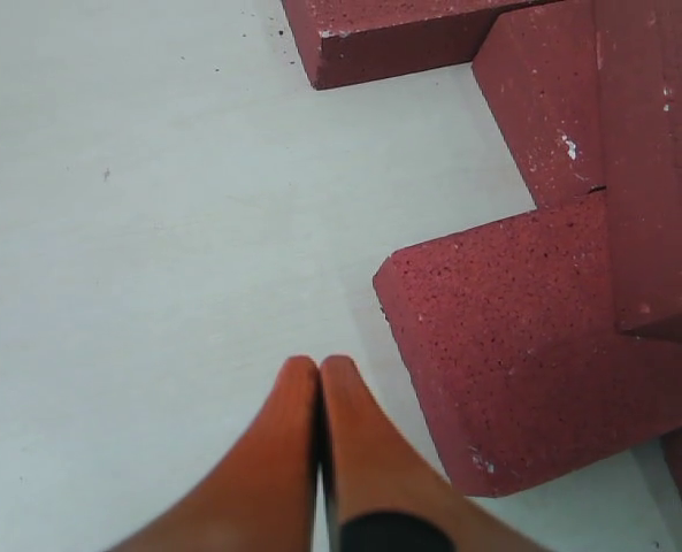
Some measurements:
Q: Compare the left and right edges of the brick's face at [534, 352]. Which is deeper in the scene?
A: The right edge.
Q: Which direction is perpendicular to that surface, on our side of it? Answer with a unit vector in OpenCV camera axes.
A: x=0.14, y=-0.32, z=-0.94
